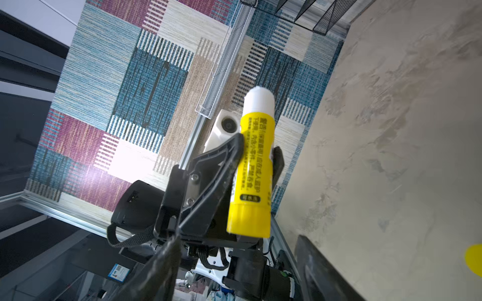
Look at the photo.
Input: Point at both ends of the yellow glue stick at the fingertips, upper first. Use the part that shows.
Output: (261, 86) and (249, 236)
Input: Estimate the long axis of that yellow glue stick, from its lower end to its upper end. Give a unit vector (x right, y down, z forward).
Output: [0.11, -0.94, 0.34]
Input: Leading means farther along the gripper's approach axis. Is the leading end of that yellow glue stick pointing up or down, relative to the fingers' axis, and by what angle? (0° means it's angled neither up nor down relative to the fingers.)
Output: 43 degrees up
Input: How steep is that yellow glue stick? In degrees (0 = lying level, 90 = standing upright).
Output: 13 degrees
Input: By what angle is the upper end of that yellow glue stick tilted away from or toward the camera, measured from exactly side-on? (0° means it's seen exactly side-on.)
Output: 20 degrees away
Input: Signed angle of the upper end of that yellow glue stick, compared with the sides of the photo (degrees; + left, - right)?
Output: -4
